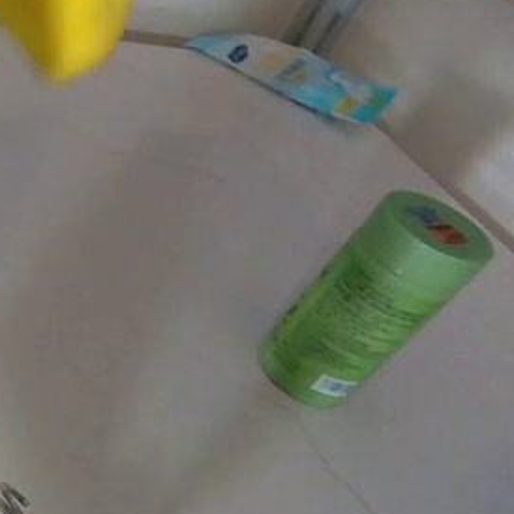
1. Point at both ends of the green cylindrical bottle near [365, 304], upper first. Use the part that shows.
[453, 209] and [284, 391]
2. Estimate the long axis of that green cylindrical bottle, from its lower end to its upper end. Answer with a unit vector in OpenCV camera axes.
x=0.48, y=-0.72, z=-0.49
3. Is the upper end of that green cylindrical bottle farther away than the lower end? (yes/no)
no
